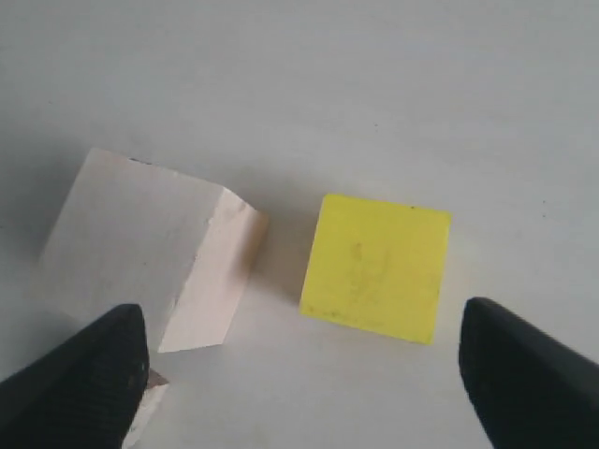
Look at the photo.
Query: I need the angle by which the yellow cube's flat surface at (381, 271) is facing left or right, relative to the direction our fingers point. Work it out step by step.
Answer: Normal (right, down, forward): x=-0.22, y=-0.22, z=-0.95
Fingers: x=-0.01, y=-0.38, z=0.92
Result: 17° left
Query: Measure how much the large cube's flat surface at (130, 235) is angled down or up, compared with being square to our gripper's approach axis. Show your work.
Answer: Normal (right, down, forward): x=-0.22, y=-0.24, z=-0.94
Fingers: x=-0.01, y=-0.38, z=0.92
Result: 37° up
